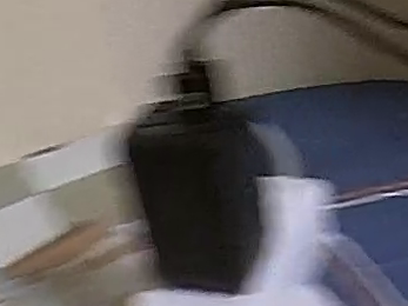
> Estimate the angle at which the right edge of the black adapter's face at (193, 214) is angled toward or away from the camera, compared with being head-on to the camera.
Toward the camera by 18°.
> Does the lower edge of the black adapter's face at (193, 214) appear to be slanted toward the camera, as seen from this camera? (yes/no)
No.
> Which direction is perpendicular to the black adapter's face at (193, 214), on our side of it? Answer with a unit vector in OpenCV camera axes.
[-0.26, 0.45, -0.86]
